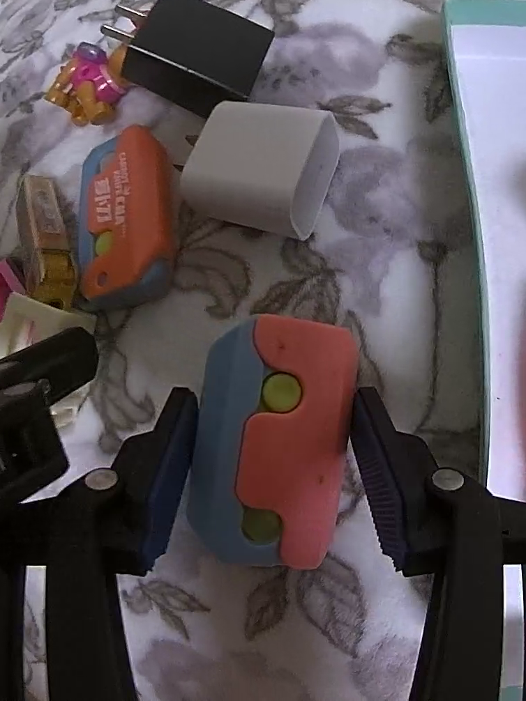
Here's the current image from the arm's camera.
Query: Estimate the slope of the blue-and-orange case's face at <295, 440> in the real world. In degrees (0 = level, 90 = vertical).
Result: 23°
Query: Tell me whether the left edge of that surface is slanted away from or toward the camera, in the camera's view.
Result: toward
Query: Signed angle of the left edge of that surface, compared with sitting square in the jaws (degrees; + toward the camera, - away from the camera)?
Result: 6
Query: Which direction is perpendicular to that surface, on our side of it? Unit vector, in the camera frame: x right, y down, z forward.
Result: x=0.10, y=-0.16, z=-0.98
